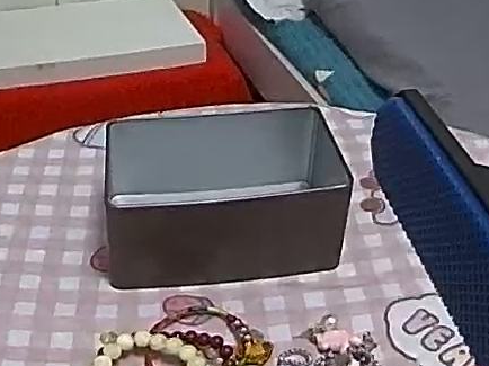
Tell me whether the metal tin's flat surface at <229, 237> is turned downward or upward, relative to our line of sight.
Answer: Down.
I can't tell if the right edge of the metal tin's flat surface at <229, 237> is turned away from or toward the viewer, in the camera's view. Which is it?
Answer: Away.
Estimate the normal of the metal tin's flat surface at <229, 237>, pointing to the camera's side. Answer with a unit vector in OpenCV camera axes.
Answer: [0.17, 0.59, -0.79]
